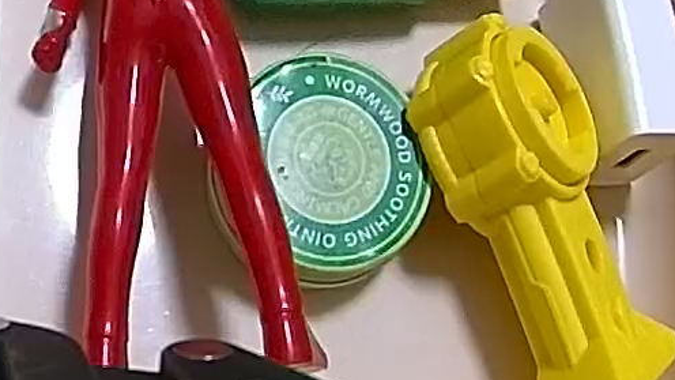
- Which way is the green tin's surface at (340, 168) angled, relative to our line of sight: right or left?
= right
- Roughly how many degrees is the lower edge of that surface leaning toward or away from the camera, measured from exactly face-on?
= toward by 21 degrees
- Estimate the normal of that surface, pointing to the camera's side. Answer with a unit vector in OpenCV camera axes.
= x=0.36, y=-0.32, z=-0.88
